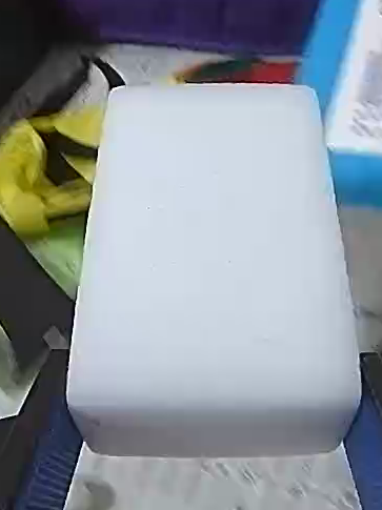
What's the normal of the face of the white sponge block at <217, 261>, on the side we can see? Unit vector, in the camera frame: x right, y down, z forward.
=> [-0.02, -0.59, -0.80]
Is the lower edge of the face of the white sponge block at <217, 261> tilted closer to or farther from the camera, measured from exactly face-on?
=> closer
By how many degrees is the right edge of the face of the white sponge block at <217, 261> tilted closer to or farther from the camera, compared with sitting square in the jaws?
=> 0 degrees
